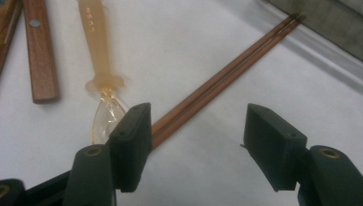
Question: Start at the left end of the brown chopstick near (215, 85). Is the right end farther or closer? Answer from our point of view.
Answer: Farther.

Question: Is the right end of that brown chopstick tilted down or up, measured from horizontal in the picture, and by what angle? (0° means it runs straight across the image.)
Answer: Up by 40 degrees.

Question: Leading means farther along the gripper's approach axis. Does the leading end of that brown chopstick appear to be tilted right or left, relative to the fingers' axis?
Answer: Right.

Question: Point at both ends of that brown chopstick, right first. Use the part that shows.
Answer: (295, 18) and (148, 141)

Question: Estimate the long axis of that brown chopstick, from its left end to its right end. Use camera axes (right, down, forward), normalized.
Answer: (0.77, -0.63, 0.13)

